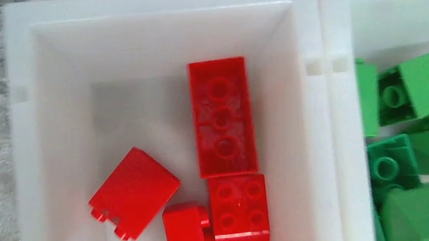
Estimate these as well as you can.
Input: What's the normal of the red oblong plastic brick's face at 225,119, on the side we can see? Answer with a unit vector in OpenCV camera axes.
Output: x=0.10, y=-0.16, z=-0.98
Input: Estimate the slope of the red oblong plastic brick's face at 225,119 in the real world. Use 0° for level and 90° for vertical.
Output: 1 deg
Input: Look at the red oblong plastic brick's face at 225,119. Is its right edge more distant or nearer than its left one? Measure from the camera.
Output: more distant
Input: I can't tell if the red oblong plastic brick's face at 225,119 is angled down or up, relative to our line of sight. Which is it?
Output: up
